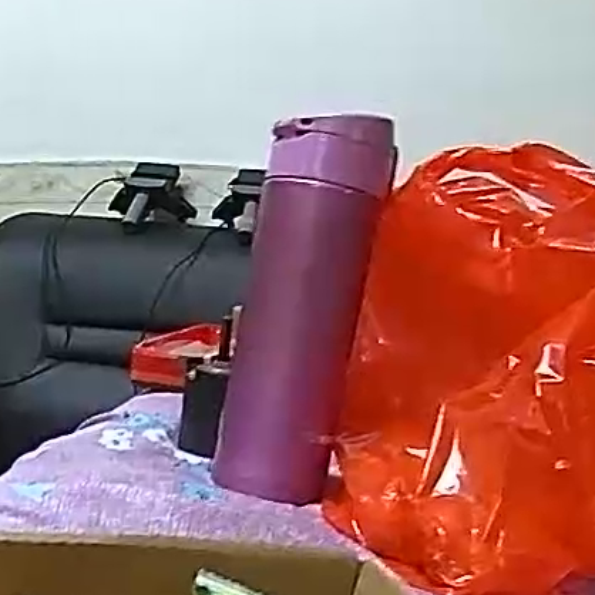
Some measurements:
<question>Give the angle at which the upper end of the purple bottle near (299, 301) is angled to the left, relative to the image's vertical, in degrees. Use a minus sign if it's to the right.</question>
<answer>-9</answer>
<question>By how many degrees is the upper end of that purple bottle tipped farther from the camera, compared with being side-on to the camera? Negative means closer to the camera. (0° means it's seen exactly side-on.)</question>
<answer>3</answer>
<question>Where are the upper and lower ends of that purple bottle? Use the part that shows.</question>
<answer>(330, 105) and (267, 500)</answer>
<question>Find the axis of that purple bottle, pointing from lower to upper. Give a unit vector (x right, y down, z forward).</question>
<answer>x=0.16, y=-0.99, z=0.05</answer>
